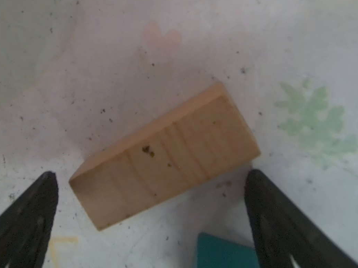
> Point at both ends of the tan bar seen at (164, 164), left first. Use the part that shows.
(73, 205) and (247, 125)
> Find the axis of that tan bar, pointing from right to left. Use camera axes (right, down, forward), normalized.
(-0.87, 0.39, 0.31)
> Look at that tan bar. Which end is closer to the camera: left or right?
The right end.
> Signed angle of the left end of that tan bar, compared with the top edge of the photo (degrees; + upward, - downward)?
-25
